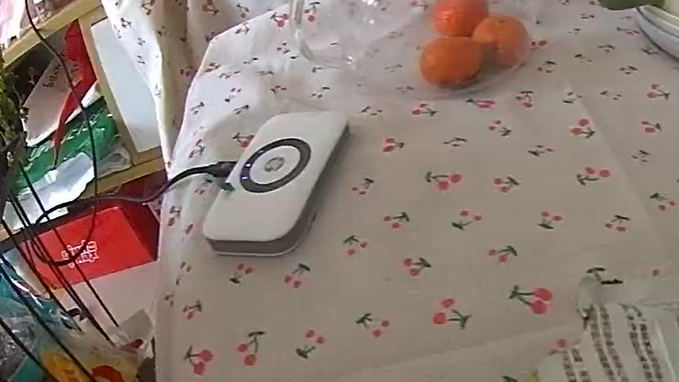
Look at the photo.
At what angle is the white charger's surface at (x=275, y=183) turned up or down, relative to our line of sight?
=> up by 50 degrees
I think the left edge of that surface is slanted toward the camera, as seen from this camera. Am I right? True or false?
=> false
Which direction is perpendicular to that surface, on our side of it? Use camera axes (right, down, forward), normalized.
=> x=-0.22, y=-0.72, z=-0.66
